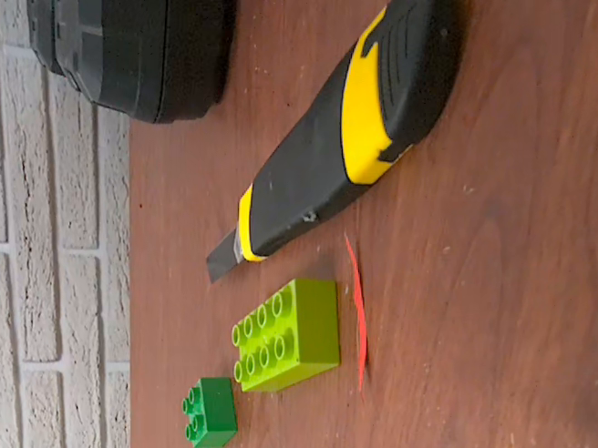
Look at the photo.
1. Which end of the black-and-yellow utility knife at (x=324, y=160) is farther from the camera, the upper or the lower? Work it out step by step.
Ends: upper (x=464, y=17); lower (x=208, y=277)
Axis, lower to upper (right, down, forward): [0.46, -0.35, -0.82]
Result: Lower.
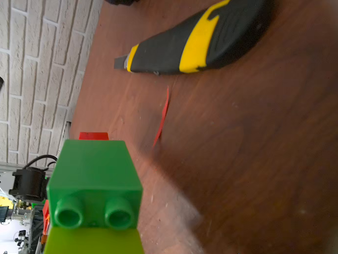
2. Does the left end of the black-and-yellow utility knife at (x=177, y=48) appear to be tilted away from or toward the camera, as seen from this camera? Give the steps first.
Ends: left (x=114, y=65); right (x=271, y=23)
Axis, right to left (right, down, forward): [-0.64, -0.23, 0.73]
Result: Away.
